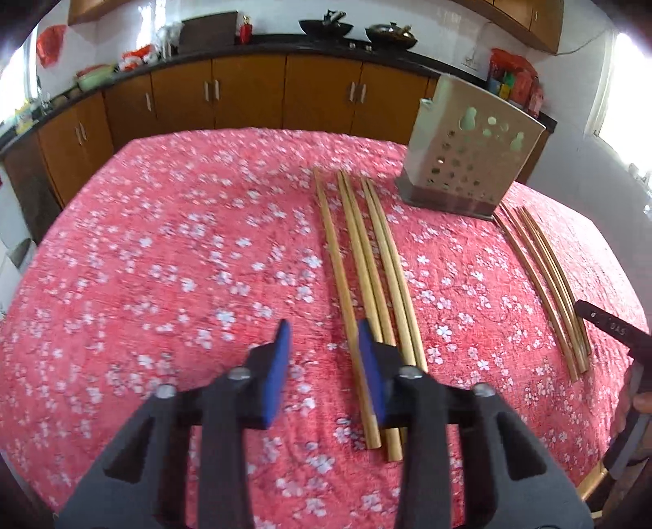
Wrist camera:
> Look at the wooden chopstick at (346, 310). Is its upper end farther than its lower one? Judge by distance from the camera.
Yes.
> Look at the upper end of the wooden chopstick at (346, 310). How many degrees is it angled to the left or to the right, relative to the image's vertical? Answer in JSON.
{"direction": "left", "degrees": 12}
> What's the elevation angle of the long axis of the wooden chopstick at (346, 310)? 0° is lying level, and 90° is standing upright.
0 degrees.
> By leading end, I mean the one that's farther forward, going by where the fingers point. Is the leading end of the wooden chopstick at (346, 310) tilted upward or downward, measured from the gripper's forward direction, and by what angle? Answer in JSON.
{"direction": "up", "degrees": 36}
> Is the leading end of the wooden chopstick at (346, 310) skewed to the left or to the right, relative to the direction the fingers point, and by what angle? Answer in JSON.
{"direction": "left", "degrees": 10}
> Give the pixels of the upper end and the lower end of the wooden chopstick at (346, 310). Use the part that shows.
(316, 170) and (374, 448)
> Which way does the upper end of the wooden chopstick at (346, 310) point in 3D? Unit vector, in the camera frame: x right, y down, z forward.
x=-0.14, y=-0.78, z=0.61
